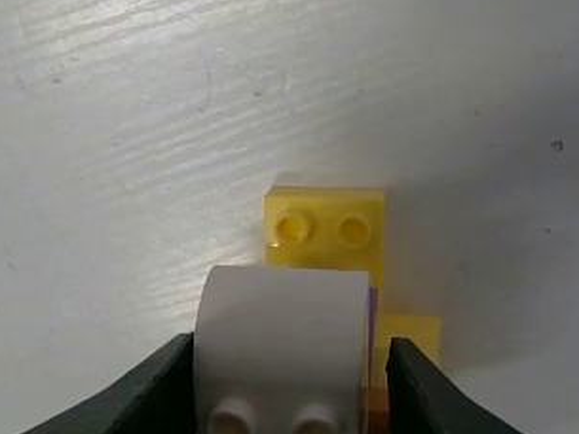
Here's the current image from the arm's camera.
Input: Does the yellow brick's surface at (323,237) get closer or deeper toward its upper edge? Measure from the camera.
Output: Closer.
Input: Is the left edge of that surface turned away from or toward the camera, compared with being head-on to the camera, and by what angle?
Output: Away from the camera by 1°.
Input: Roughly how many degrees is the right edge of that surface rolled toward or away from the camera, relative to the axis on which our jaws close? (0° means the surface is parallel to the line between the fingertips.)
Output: Toward the camera by 1°.
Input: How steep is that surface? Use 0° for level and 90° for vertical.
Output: 8°.
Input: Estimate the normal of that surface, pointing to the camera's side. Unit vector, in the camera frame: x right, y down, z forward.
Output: x=-0.07, y=0.22, z=-0.97
